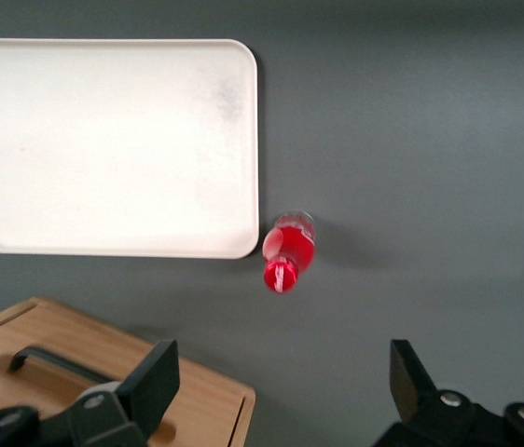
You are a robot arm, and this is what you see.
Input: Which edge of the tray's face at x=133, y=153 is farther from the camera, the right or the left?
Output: the left edge
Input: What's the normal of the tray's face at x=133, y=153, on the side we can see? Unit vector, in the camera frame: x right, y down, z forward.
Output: [-0.14, 0.17, -0.98]
